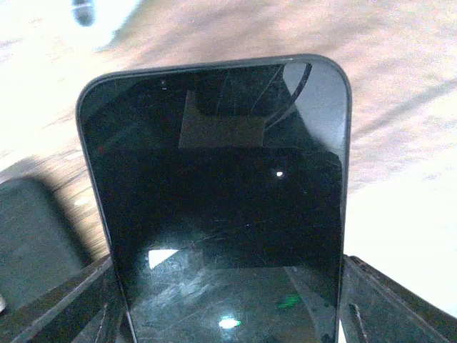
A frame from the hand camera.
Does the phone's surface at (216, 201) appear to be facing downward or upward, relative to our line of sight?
down
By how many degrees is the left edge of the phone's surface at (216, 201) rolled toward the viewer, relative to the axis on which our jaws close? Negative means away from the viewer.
0
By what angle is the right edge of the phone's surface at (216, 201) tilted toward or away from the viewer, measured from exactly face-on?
3 degrees toward
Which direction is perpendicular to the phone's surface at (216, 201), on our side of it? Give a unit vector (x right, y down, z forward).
(-0.02, 0.25, -0.97)
